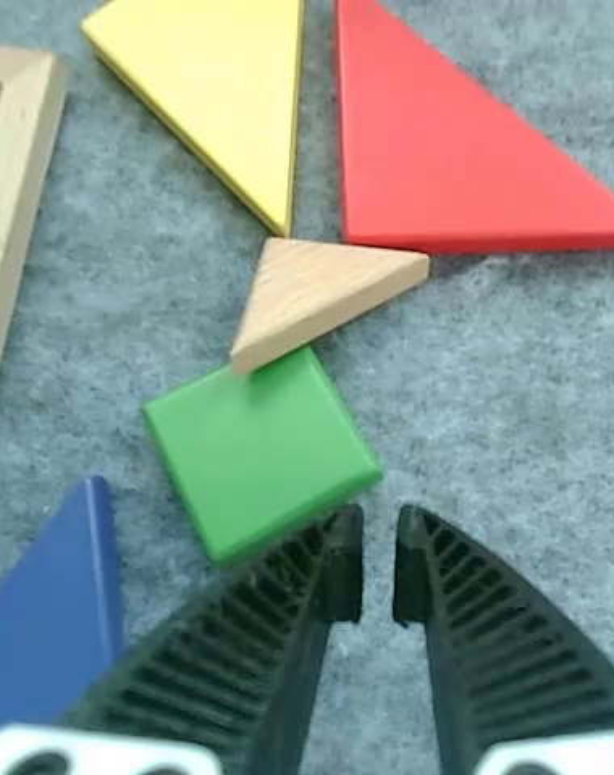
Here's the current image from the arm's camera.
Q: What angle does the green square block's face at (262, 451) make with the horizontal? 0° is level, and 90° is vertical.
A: 4 degrees
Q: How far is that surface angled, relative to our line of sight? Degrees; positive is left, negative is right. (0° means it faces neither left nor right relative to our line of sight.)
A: 7
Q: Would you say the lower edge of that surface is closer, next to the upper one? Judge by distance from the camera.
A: Yes
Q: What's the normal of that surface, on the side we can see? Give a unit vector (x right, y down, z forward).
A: [-0.06, -0.32, -0.95]
